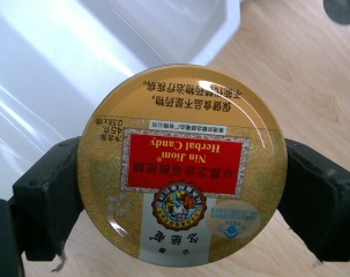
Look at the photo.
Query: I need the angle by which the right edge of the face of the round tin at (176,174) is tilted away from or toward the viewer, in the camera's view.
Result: away by 4°
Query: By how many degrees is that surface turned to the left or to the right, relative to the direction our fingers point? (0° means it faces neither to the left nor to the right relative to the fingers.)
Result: left by 1°
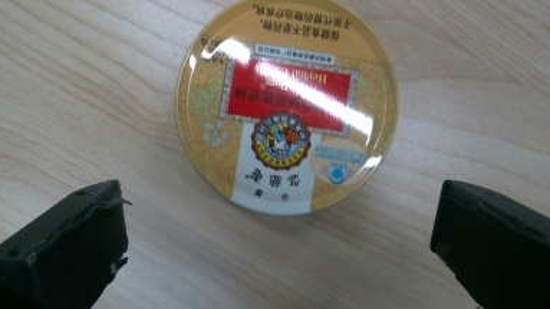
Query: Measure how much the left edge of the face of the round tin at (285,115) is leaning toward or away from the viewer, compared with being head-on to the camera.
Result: toward by 5°
